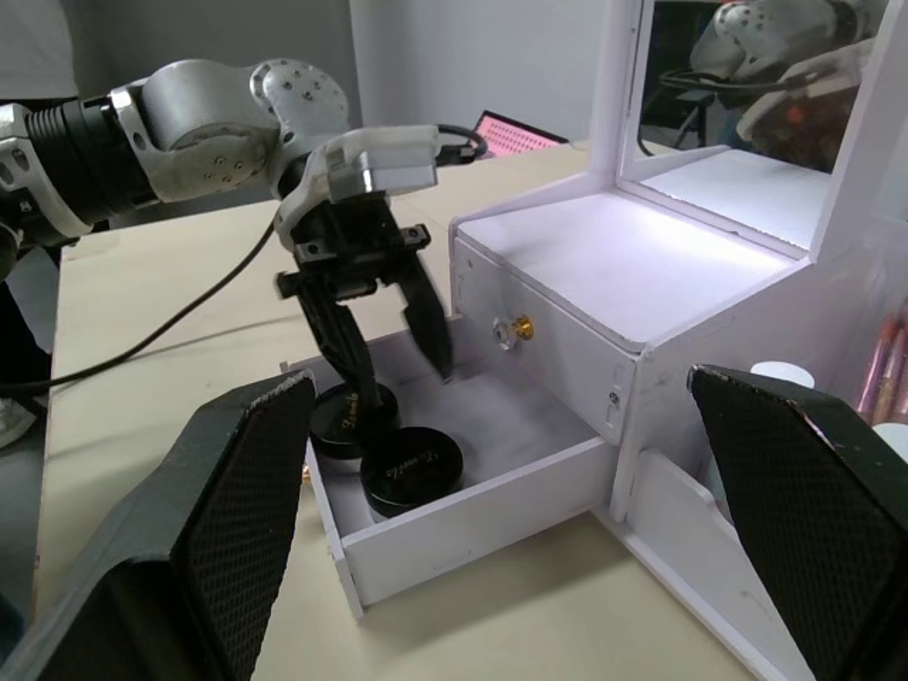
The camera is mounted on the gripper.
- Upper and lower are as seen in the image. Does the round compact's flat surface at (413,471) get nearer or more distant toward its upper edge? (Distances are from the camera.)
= more distant
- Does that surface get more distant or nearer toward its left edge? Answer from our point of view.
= more distant
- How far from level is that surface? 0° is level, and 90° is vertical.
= 5 deg
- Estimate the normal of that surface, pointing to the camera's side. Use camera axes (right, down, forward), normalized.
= [-0.09, -0.79, -0.61]
